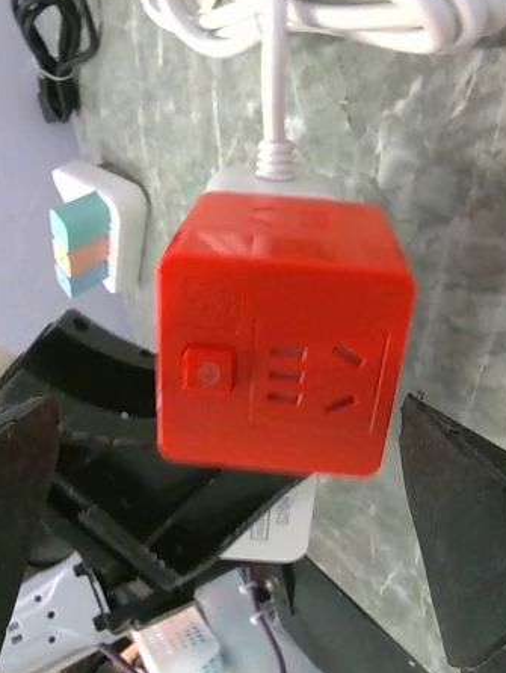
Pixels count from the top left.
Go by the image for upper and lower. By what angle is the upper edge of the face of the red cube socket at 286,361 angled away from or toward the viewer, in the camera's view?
toward by 26 deg

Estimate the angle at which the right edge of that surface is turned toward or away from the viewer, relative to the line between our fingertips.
toward by 4 deg

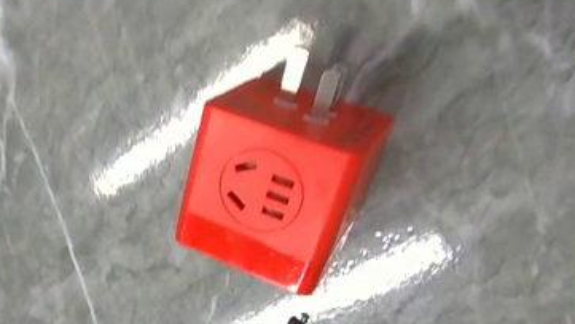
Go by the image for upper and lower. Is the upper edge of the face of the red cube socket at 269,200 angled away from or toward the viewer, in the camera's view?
toward

